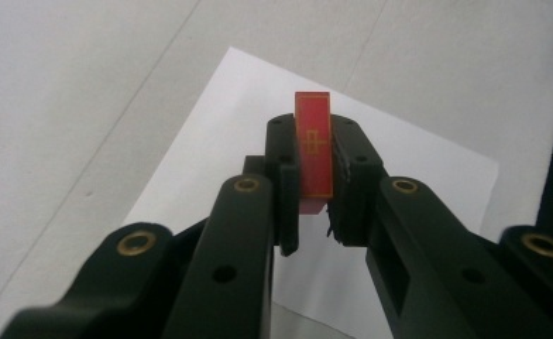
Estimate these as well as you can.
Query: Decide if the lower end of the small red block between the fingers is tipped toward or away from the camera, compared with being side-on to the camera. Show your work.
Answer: Ends: lower (319, 213); upper (310, 91)
Axis, upper to lower (right, down, forward): [0.04, 0.98, -0.22]
Result: toward
